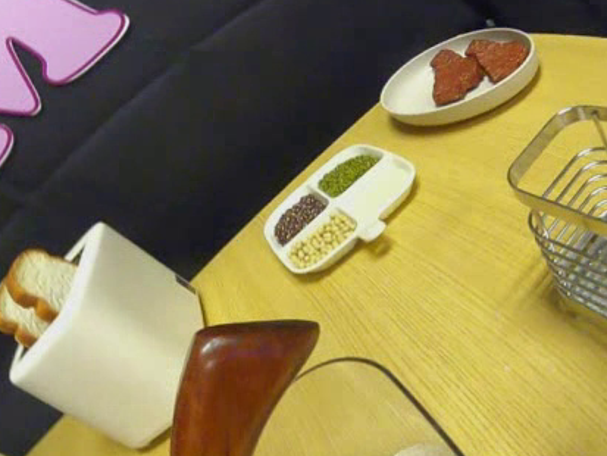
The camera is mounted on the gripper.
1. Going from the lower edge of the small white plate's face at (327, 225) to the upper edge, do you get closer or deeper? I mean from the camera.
deeper
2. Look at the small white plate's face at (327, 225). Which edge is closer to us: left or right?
the right edge
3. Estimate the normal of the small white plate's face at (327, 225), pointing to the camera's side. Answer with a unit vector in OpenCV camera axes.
(-0.67, -0.61, -0.43)
